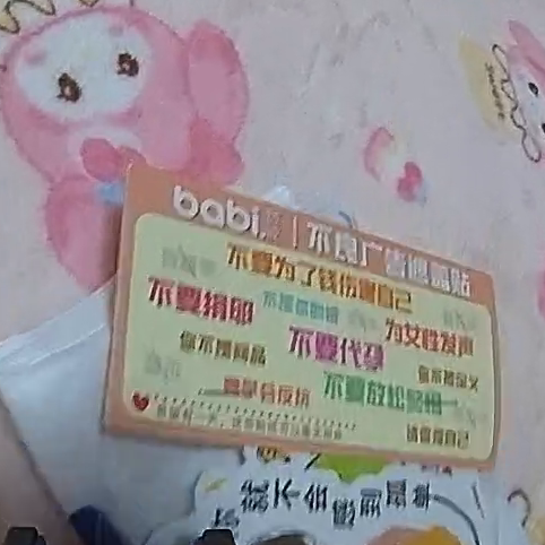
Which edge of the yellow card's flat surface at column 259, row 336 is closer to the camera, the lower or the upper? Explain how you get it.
Normal (right, down, forward): x=0.57, y=-0.31, z=-0.77
Result: the lower edge
